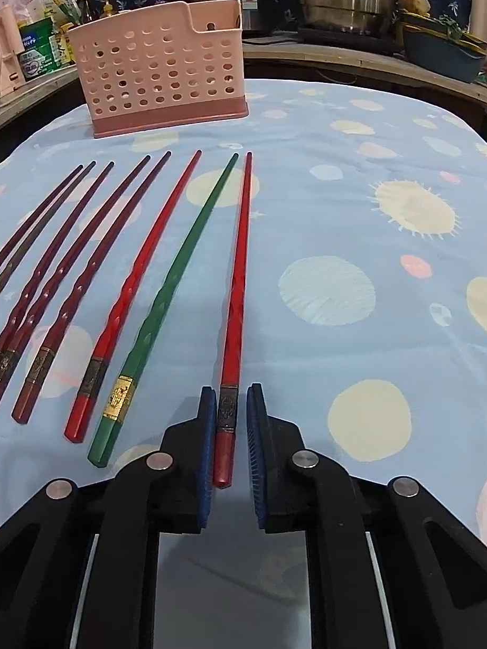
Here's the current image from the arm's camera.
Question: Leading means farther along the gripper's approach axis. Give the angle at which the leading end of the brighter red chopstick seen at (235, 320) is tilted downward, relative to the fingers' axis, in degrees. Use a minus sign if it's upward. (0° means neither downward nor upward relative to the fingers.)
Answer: -39

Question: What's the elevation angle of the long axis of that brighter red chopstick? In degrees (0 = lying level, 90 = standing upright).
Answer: 0°

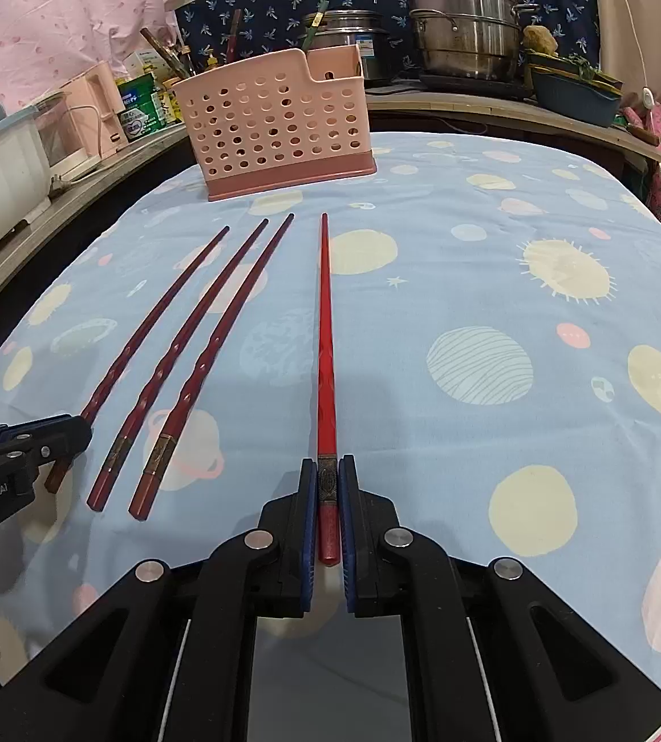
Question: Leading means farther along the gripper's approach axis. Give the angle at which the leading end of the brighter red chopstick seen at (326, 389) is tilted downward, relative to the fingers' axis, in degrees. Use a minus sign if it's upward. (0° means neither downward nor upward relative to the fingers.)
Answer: -36

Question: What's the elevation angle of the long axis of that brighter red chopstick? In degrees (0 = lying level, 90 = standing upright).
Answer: 2°

